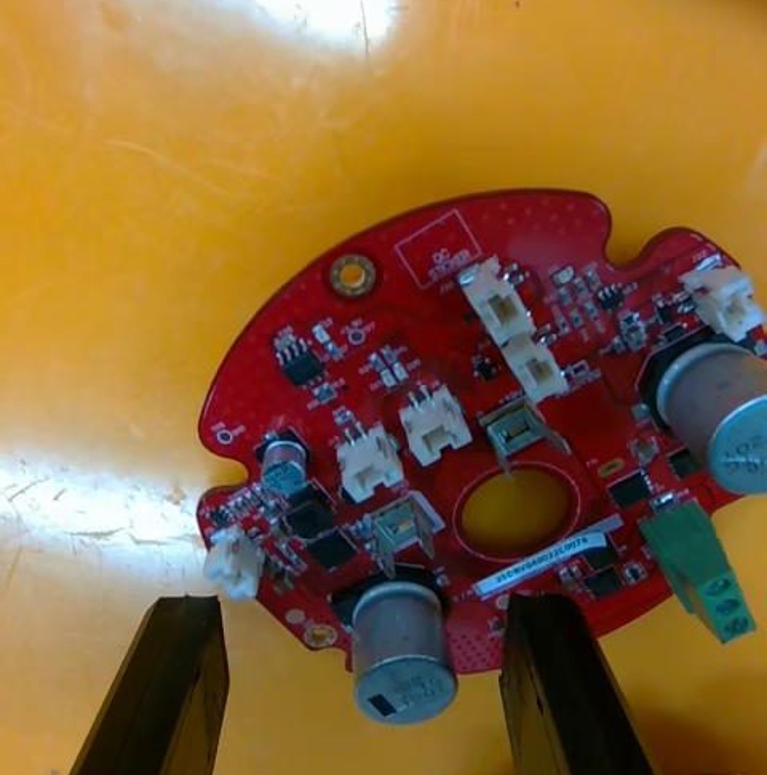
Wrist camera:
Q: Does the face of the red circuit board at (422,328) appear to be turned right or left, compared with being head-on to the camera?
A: right
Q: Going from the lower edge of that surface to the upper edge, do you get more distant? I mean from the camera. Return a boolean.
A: false
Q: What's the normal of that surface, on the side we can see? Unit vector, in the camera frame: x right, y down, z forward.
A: [0.08, 0.51, -0.86]
